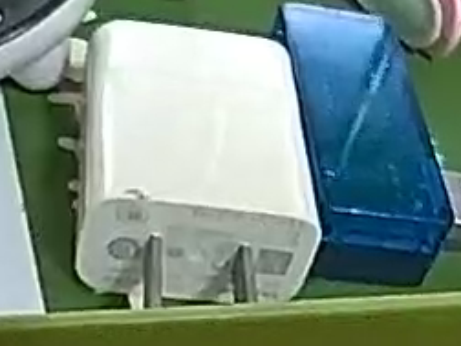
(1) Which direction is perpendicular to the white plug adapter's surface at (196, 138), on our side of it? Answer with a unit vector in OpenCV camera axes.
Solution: [0.23, -0.69, -0.68]
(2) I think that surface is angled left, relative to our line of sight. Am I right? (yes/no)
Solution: No
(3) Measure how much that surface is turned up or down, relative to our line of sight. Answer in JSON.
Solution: {"direction": "up", "degrees": 47}
